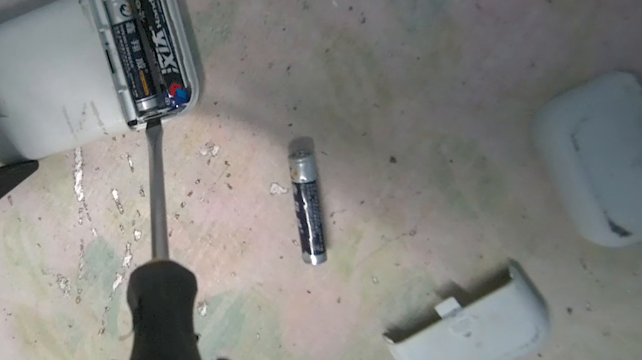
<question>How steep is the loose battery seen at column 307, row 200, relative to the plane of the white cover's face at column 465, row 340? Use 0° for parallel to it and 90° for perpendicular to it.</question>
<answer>2 degrees</answer>
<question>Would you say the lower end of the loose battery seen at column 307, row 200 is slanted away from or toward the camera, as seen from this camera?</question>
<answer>away</answer>
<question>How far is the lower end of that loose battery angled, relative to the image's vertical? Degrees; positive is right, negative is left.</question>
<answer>7</answer>
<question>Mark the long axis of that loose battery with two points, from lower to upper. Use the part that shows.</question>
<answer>column 315, row 265 and column 299, row 138</answer>
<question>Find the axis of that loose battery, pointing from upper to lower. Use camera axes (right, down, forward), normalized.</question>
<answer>(0.10, 0.96, 0.27)</answer>
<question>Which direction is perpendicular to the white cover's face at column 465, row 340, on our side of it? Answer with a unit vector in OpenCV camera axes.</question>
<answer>(0.17, 0.29, -0.94)</answer>
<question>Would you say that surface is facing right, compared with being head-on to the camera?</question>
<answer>yes</answer>
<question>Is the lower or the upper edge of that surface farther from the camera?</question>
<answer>lower</answer>
